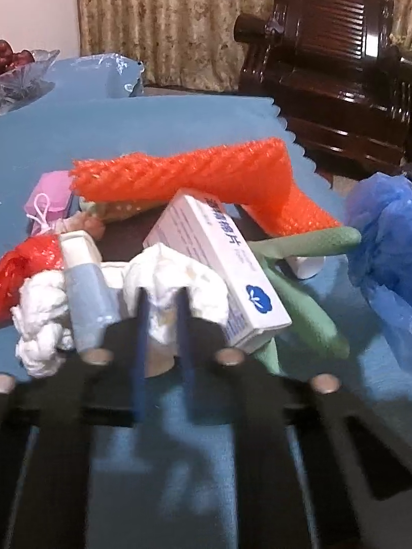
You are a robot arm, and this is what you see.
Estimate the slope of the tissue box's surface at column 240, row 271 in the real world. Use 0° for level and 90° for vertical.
21 degrees

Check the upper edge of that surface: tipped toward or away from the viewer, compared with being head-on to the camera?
away from the viewer

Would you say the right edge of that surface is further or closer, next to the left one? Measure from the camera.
further

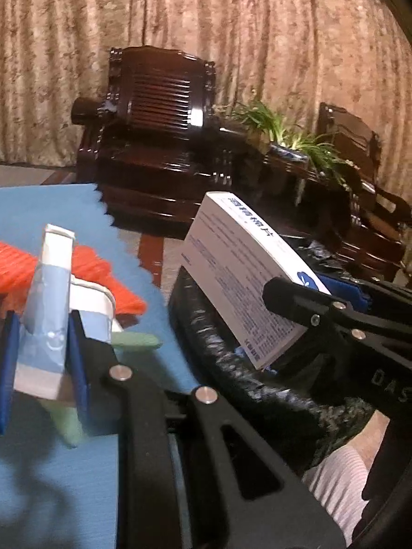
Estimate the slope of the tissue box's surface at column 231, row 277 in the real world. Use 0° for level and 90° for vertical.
81 degrees

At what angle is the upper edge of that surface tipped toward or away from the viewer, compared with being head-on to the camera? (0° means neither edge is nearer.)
toward the viewer by 9 degrees

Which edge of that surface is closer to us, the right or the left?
the right edge

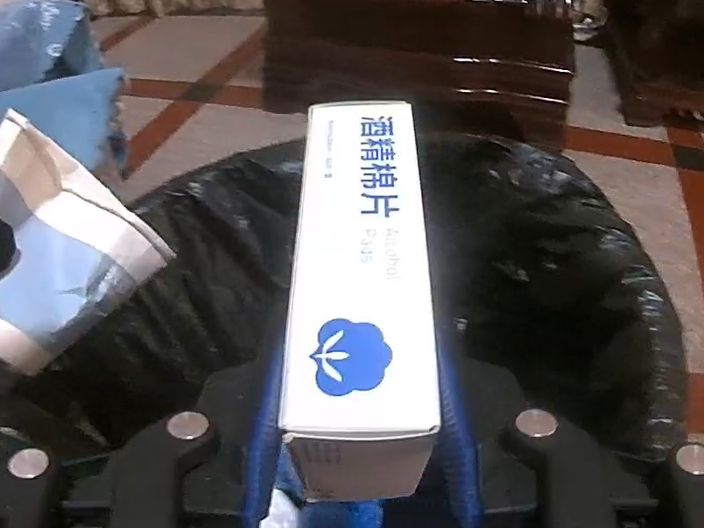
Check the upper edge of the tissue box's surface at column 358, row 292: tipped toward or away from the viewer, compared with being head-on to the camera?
away from the viewer

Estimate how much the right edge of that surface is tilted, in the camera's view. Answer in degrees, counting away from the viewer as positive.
-3

